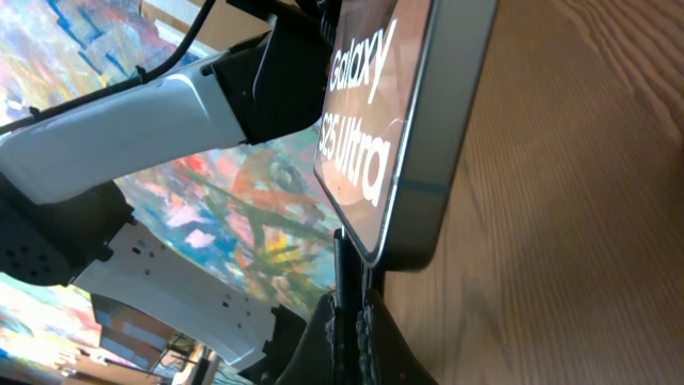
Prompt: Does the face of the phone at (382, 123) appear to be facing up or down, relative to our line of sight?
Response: Up

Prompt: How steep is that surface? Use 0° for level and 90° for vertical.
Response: 19 deg

